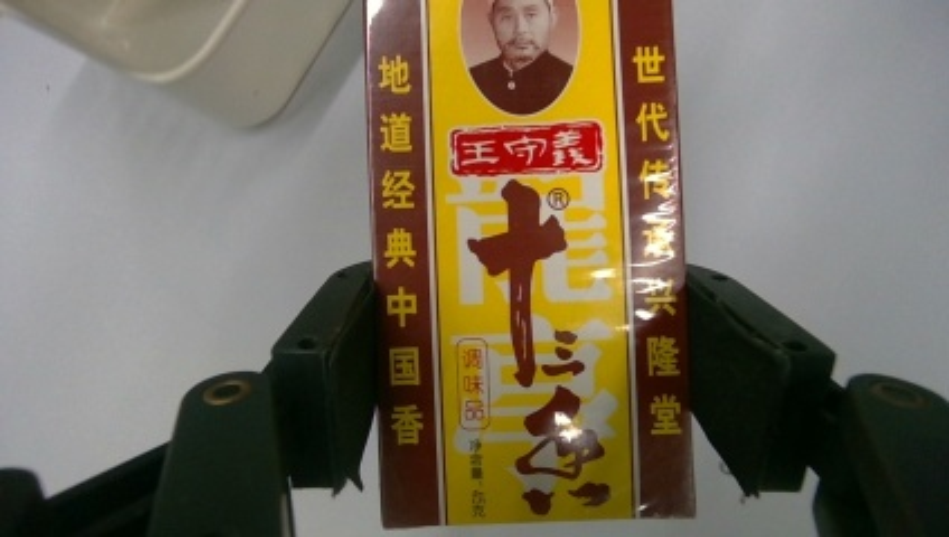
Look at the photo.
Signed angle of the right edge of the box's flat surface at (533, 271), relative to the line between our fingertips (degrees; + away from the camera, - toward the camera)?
-1
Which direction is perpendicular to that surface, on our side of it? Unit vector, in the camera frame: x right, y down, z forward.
[-0.02, 0.00, -1.00]
